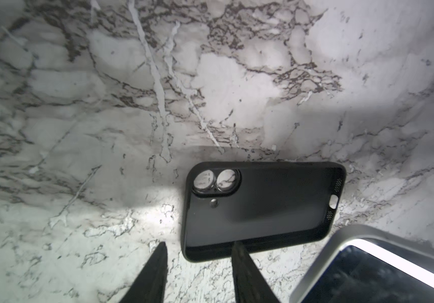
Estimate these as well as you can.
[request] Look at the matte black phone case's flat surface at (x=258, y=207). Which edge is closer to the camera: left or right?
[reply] left
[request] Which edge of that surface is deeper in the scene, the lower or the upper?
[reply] lower
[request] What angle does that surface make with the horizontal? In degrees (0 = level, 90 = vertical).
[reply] 2°
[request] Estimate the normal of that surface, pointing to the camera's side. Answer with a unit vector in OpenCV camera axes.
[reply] x=0.36, y=0.25, z=-0.90
